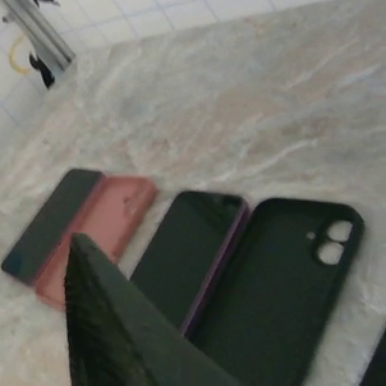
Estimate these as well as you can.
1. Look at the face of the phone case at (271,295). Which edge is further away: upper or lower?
Upper.
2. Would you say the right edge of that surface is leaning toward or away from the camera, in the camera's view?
Toward.
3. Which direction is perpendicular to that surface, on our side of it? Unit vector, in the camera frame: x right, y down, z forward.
(-0.47, -0.62, -0.63)
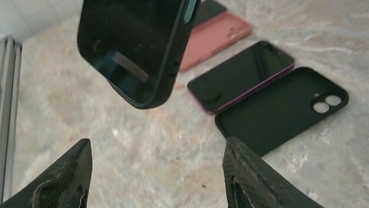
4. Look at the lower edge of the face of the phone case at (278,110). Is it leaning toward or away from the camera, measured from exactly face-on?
Toward.
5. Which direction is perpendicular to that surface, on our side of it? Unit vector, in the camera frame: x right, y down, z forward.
(-0.21, -0.58, -0.78)
